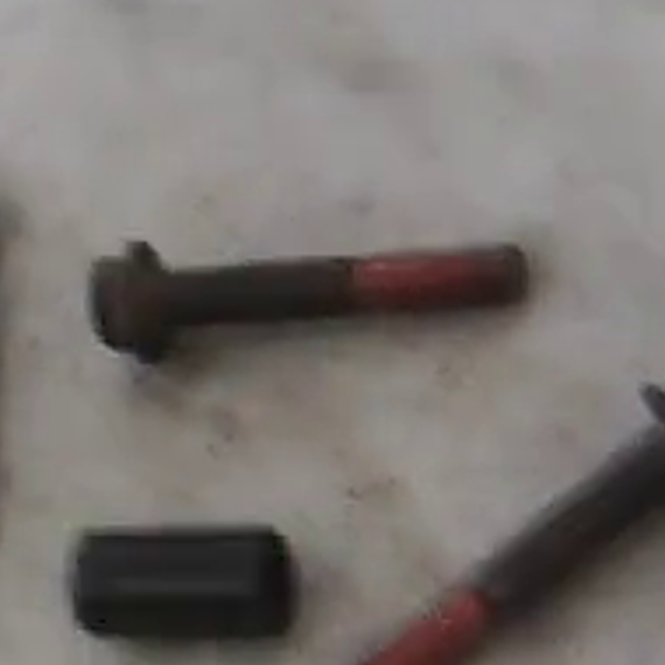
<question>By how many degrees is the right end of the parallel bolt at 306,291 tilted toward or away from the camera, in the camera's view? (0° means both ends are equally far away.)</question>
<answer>toward by 14 degrees</answer>
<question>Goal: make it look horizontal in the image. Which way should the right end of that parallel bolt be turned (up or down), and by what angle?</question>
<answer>turn it down by 4 degrees</answer>
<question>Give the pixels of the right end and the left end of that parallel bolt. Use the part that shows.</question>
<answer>527,275 and 90,307</answer>
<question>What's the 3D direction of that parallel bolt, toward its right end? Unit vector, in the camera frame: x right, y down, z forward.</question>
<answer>(0.97, -0.05, -0.23)</answer>
